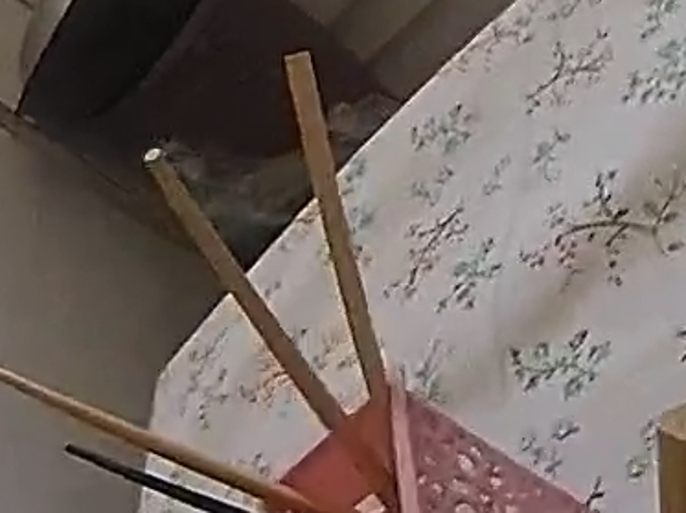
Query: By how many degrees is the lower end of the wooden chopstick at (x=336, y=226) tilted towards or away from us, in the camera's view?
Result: 5 deg away
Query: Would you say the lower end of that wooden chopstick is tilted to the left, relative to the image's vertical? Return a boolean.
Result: false
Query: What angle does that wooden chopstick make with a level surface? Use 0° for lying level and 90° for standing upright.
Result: 45 deg
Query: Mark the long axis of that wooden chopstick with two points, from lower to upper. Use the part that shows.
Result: (x=381, y=400) and (x=296, y=52)
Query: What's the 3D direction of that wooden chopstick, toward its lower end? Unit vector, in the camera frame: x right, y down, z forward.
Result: x=0.25, y=0.96, z=0.12
